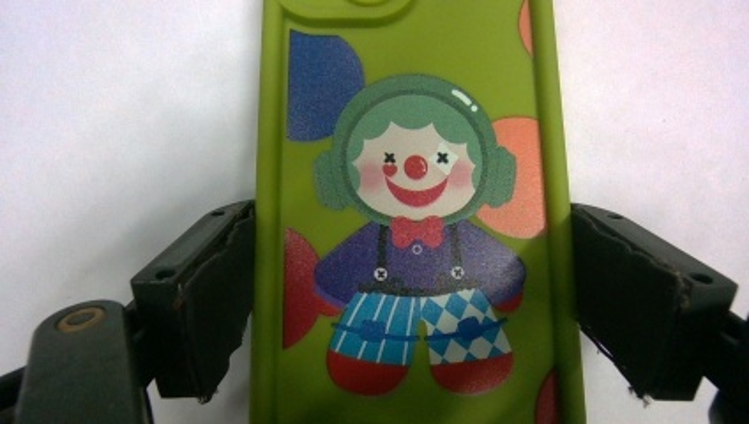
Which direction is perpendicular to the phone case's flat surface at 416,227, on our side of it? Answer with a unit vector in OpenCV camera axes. [0.01, -0.15, -0.99]
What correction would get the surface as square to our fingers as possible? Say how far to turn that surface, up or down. turn it down by 27°
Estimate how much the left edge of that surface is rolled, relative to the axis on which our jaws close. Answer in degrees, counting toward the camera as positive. 0
